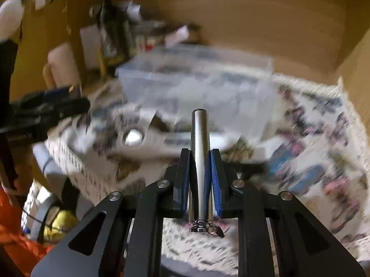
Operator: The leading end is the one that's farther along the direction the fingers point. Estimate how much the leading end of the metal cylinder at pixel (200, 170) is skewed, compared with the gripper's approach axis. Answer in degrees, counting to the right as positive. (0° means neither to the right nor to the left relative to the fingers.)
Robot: -1
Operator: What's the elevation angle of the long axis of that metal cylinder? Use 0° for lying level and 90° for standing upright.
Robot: 9°.
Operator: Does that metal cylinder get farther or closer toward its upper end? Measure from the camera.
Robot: Farther.
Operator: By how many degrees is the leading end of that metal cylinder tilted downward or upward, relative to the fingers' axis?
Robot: 35° upward.
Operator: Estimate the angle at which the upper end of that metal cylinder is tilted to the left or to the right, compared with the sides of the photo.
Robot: 1° to the left.
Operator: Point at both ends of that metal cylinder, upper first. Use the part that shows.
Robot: (199, 109) and (201, 231)
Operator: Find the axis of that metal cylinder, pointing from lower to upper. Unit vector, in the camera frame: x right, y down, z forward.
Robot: [0.04, -0.85, 0.53]
